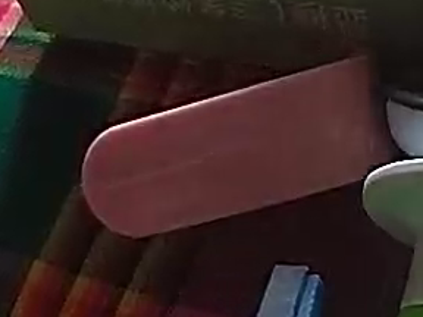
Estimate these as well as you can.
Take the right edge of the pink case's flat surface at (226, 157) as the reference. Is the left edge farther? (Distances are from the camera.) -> Yes
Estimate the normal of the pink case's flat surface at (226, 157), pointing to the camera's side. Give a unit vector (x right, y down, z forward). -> (-0.25, 0.05, -0.97)
